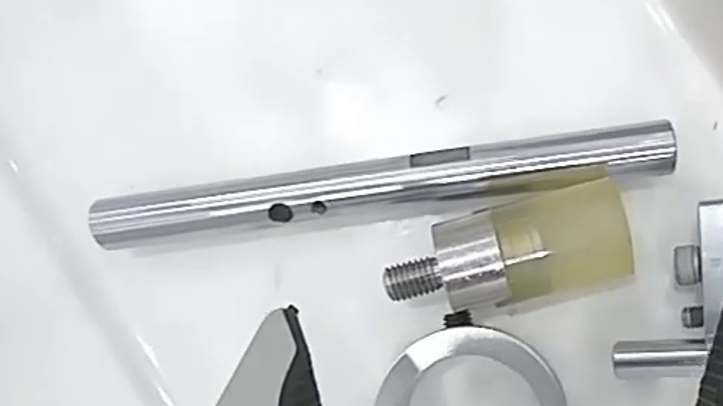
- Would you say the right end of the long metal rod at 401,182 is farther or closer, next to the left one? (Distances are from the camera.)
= closer
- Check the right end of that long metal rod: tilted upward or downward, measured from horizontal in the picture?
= up
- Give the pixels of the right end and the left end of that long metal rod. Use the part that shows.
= 676,142 and 90,229
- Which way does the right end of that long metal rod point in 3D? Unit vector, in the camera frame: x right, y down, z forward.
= (0.95, -0.16, -0.28)
